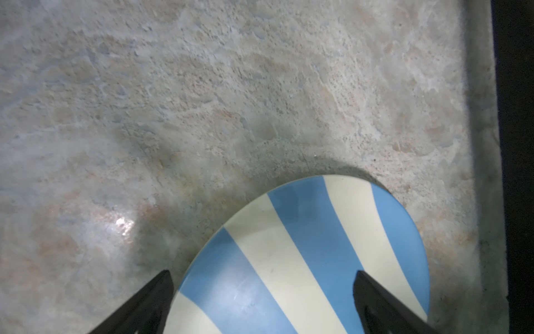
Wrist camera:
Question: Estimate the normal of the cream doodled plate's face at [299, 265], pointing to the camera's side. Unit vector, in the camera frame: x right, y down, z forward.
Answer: x=0.32, y=0.07, z=-0.95

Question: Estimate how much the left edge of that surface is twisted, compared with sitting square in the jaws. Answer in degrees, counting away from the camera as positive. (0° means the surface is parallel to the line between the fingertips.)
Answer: -17

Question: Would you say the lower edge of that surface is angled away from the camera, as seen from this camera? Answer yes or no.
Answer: yes

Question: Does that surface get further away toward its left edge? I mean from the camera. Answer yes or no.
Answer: no

